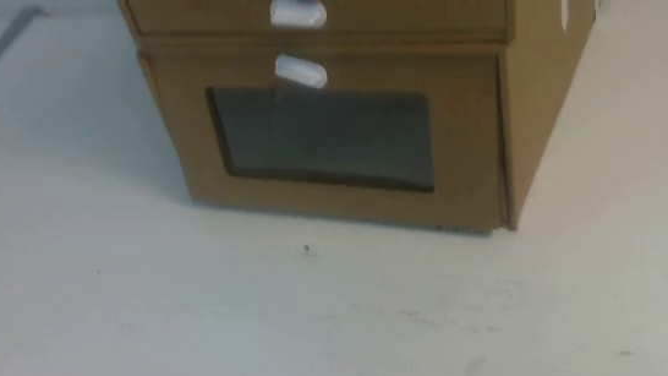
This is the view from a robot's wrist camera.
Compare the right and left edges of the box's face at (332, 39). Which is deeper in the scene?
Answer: Left.
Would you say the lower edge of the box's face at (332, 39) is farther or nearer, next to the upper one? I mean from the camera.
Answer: Farther.
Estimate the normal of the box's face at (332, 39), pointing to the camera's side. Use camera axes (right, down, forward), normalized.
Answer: x=-0.40, y=0.62, z=-0.68
